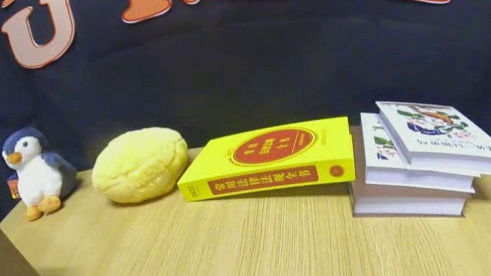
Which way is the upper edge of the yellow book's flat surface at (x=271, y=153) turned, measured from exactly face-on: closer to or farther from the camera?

Farther.

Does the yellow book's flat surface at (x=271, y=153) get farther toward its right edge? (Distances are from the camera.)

No.

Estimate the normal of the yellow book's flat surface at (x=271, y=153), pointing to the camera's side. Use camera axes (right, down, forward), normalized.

(-0.32, -0.88, -0.35)

